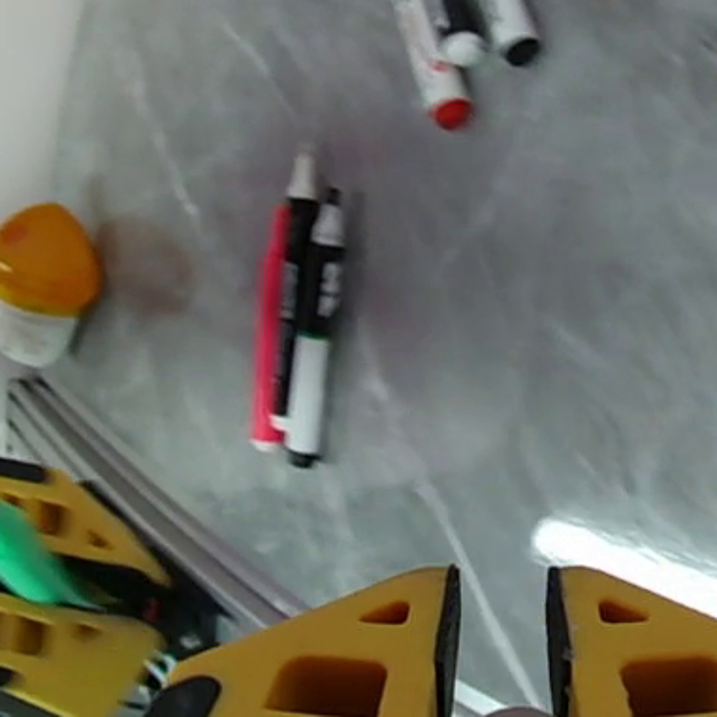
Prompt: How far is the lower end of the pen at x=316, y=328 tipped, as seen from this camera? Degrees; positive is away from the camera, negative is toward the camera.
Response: 7

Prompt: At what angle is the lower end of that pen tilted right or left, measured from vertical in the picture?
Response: Left by 7°.

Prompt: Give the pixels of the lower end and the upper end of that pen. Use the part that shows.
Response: x=300, y=467 and x=336, y=189

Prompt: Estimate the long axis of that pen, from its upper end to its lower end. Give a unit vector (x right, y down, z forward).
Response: [-0.14, 0.98, 0.15]

